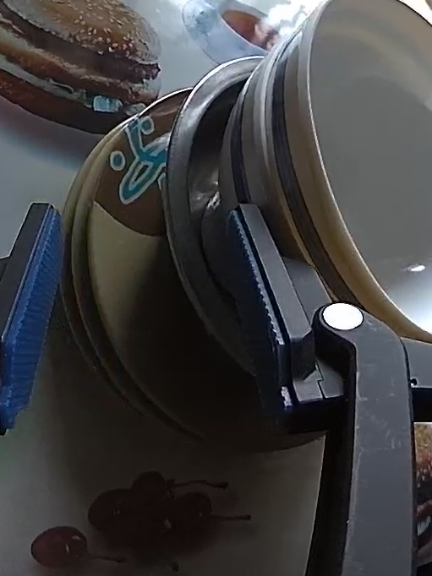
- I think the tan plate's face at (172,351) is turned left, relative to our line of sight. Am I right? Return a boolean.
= False
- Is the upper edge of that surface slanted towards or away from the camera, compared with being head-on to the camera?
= Away from the camera
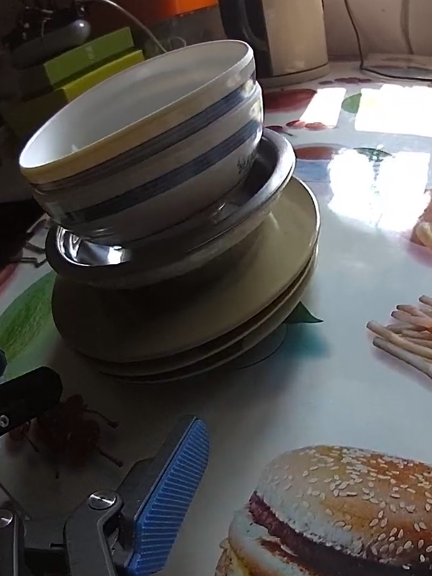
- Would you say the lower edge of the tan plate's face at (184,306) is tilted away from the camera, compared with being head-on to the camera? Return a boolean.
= False
